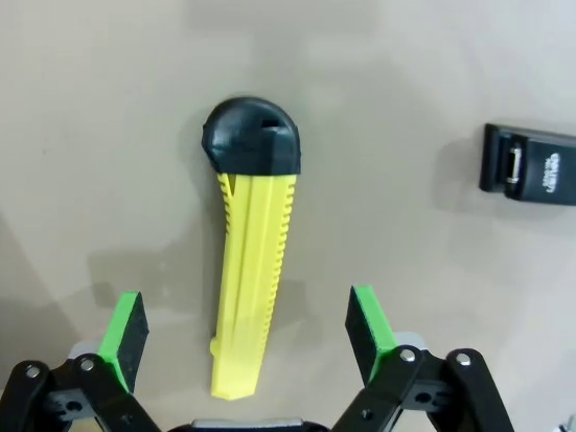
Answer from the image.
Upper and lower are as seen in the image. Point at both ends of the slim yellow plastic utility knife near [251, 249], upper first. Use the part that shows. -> [261, 98] and [239, 399]
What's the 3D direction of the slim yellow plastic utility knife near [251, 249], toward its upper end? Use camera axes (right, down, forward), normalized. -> x=0.10, y=-0.94, z=-0.34
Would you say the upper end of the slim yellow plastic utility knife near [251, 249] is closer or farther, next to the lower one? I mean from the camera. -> closer
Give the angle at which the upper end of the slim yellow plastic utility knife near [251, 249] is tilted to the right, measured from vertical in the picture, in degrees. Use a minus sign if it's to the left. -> 4
